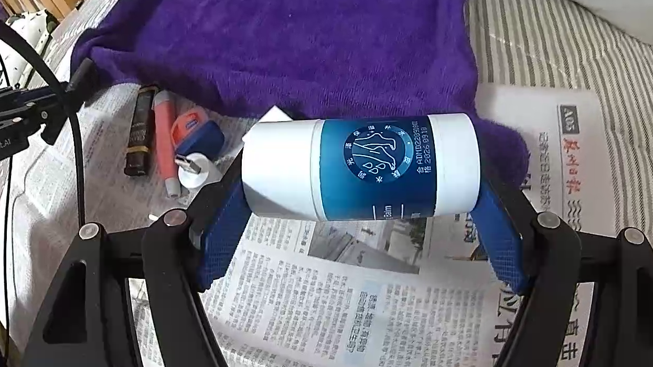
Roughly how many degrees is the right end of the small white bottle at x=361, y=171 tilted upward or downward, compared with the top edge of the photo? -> 2° up
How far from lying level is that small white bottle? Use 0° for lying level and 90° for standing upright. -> 2°
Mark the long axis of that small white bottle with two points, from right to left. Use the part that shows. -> x=480, y=162 and x=241, y=171
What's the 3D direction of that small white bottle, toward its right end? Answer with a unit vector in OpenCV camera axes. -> x=0.98, y=-0.02, z=-0.18
